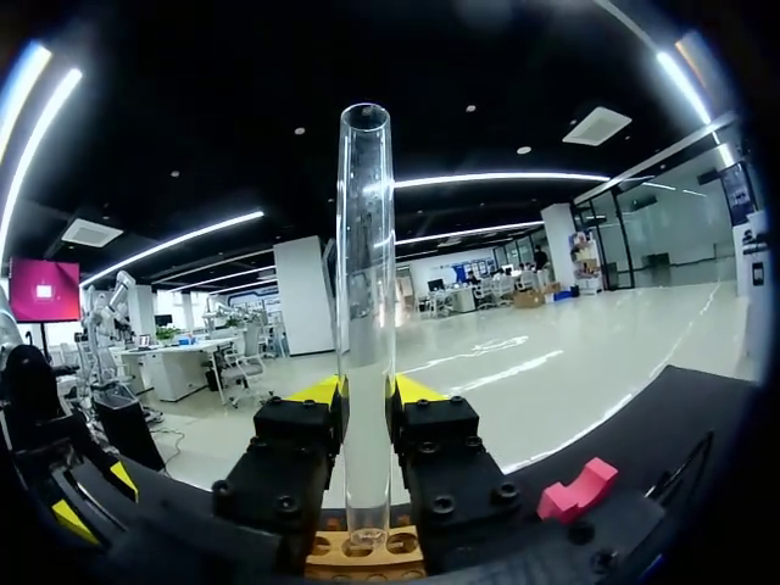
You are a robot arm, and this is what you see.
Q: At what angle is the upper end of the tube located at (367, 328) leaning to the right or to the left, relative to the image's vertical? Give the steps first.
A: Ends: upper (367, 104); lower (371, 547)
Result: Left by 1 degree
